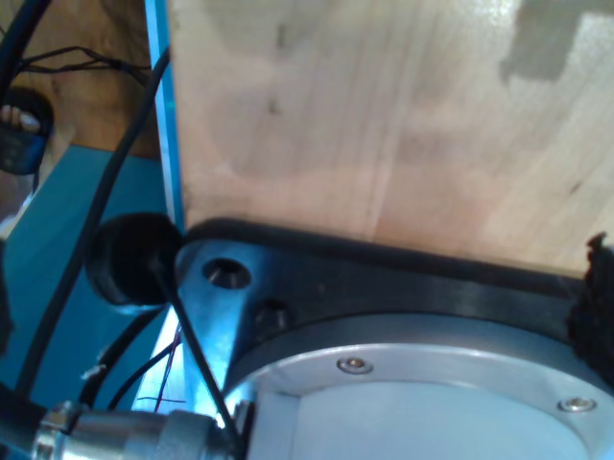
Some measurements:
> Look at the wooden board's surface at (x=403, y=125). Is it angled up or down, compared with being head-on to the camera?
down
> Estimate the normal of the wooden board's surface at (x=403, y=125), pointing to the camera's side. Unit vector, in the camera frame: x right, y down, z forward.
x=-0.13, y=0.70, z=-0.70
